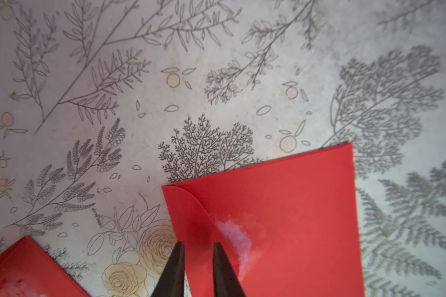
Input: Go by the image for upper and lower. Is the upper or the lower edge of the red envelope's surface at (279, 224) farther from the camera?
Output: The lower edge
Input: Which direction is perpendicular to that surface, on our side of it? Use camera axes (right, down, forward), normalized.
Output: [0.05, 0.16, -0.99]
